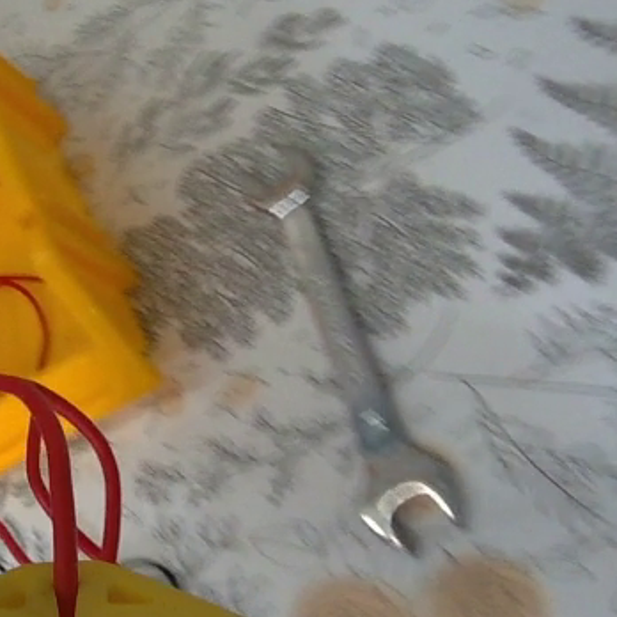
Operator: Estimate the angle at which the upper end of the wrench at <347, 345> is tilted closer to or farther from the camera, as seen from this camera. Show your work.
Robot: Ends: upper <272, 158>; lower <427, 549>
Axis, lower to upper (right, down, forward): x=-0.33, y=-0.89, z=0.31
Result: 15 deg farther
